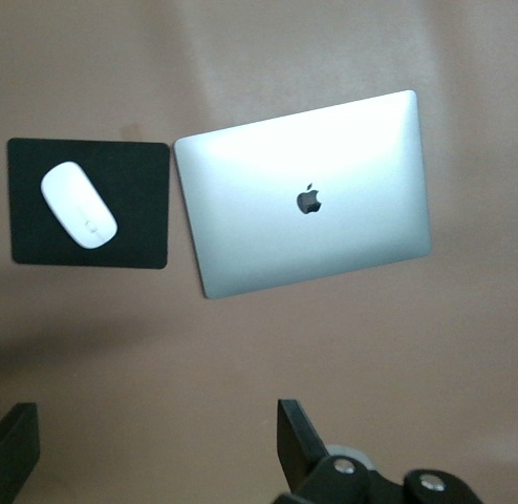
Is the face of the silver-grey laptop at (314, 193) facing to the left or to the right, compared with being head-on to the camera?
To the right.
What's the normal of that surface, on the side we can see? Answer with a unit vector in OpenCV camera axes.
(0.18, 0.18, -0.97)
